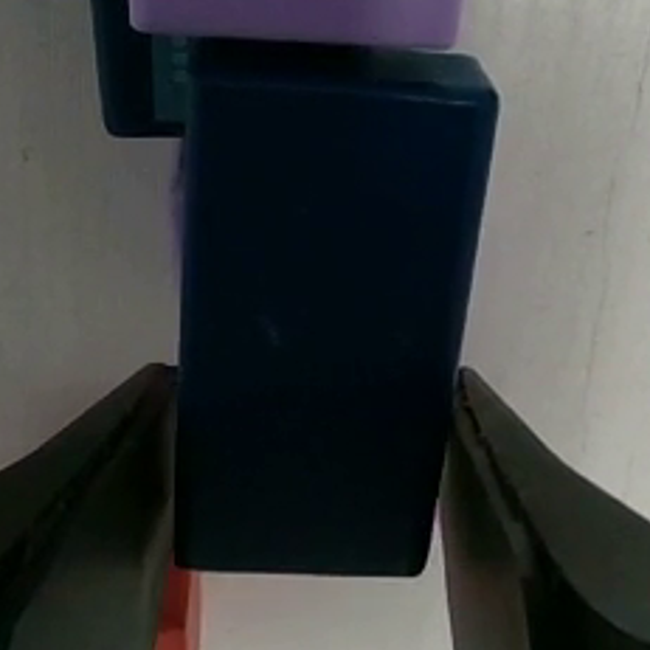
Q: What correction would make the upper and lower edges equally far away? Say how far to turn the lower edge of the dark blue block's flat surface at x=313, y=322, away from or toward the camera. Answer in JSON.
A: {"turn": "toward", "degrees": 29}
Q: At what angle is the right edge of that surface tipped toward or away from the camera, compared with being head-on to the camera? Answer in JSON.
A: {"direction": "away", "degrees": 1}
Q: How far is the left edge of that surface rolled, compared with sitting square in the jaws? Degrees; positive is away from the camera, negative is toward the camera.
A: -3
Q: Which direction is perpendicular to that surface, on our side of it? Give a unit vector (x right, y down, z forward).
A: x=0.02, y=0.49, z=-0.87
